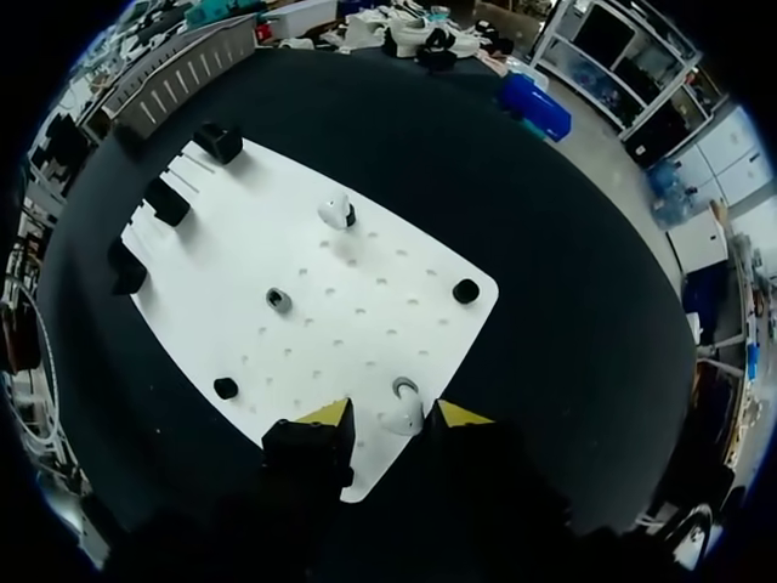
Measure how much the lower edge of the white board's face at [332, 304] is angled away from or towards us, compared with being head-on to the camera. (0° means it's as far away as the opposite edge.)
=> 10° towards
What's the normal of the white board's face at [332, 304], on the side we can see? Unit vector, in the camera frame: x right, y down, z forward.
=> [0.05, -0.22, -0.97]
